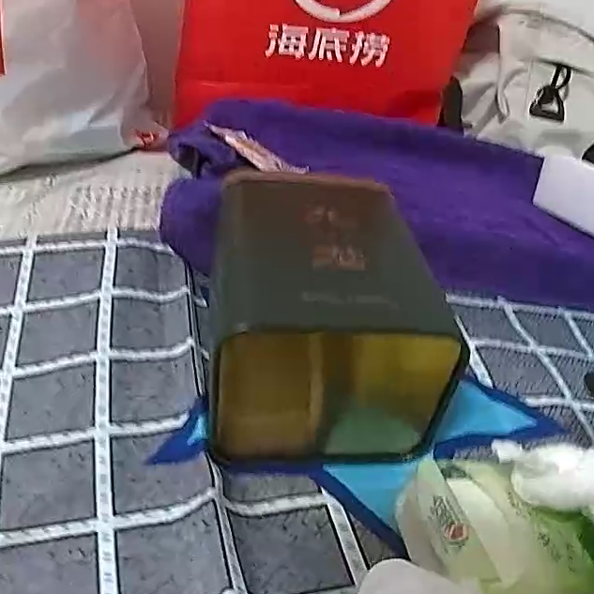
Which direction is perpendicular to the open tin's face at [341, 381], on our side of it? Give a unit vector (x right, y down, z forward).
x=0.11, y=0.57, z=-0.82
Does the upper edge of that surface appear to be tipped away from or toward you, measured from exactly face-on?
toward
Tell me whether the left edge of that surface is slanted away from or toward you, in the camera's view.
toward
